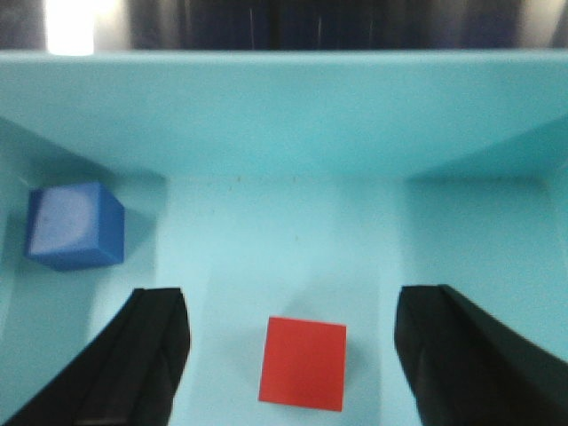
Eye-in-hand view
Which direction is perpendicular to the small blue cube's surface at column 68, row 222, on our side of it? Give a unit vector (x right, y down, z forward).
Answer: (-0.01, -0.35, -0.94)
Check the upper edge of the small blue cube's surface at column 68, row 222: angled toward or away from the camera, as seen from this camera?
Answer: Away
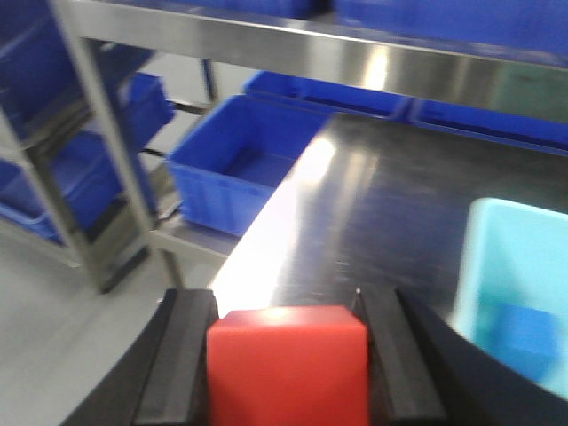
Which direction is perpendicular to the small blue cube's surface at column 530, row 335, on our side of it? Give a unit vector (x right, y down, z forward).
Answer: (-0.13, -0.70, -0.71)
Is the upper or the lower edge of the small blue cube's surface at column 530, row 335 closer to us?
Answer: Lower
